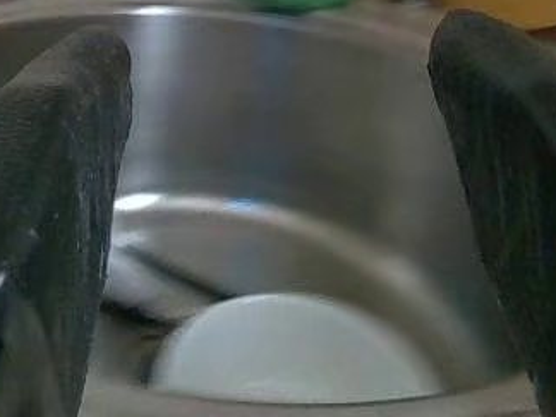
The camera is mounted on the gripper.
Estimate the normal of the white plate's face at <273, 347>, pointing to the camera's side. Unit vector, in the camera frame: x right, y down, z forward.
x=0.12, y=-0.68, z=-0.72

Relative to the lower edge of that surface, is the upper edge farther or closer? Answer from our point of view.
farther

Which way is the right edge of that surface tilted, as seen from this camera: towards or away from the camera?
away

